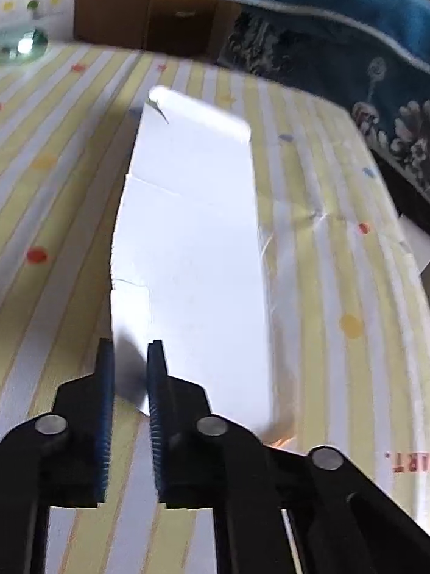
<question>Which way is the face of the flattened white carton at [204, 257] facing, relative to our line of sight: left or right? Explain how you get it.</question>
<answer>Normal (right, down, forward): [0.45, -0.48, -0.75]
Result: right</answer>
